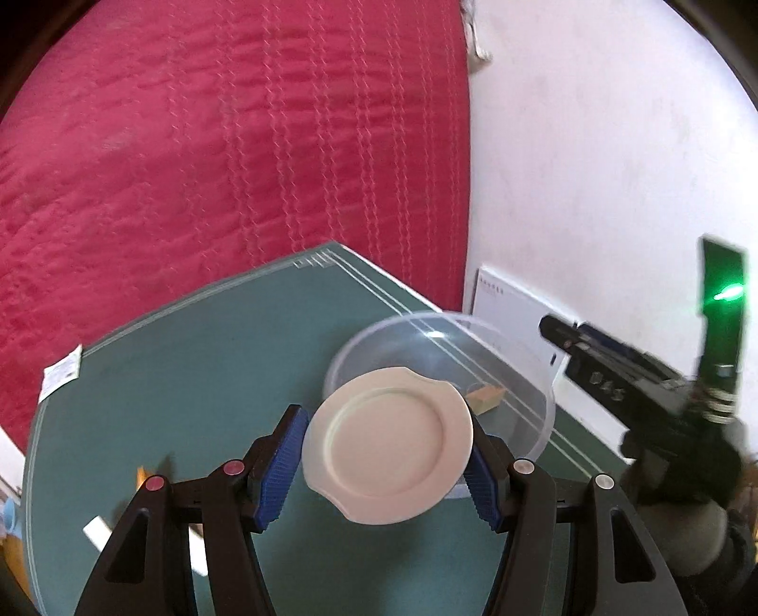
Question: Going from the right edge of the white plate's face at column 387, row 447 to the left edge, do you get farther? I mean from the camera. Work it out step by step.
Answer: Normal (right, down, forward): (-0.26, -0.70, -0.67)
Result: yes

